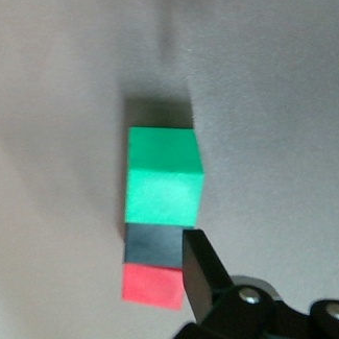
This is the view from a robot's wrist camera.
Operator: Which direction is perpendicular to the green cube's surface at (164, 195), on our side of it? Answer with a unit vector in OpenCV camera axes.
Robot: (0.01, 0.59, -0.81)
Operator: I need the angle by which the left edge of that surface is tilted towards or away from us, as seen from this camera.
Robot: 0 deg
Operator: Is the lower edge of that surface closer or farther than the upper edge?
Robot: farther
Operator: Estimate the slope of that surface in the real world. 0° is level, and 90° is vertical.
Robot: 4 deg
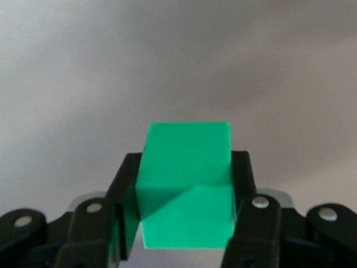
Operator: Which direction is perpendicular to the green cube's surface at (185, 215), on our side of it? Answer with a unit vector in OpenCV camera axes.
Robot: (-0.10, 0.60, -0.79)
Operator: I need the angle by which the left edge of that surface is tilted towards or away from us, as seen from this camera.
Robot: away from us by 7 deg
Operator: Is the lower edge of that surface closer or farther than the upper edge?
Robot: farther
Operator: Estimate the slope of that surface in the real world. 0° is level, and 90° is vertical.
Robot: 11 deg
